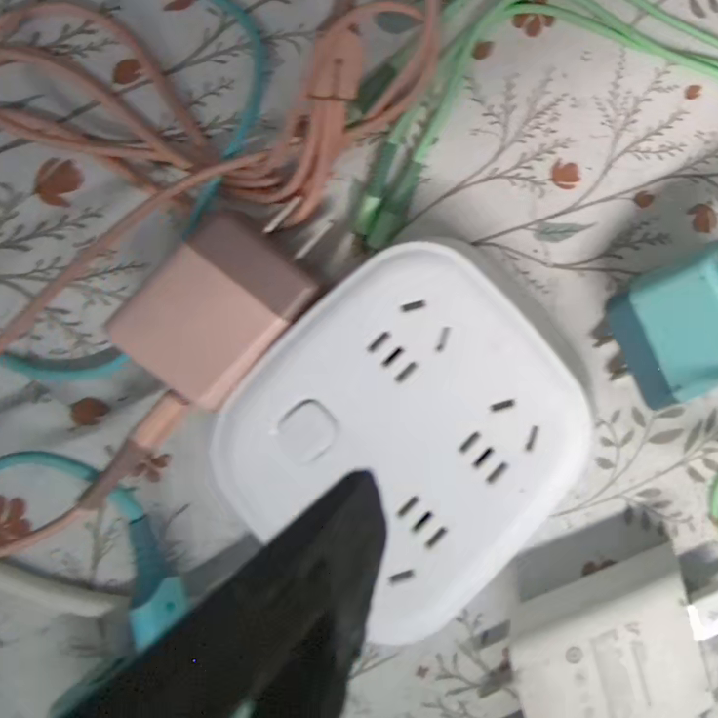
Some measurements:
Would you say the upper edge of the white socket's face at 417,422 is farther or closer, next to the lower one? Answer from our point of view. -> closer
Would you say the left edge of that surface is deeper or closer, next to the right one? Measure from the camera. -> deeper
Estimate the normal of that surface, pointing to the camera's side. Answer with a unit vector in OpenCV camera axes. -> x=-0.32, y=0.17, z=-0.93
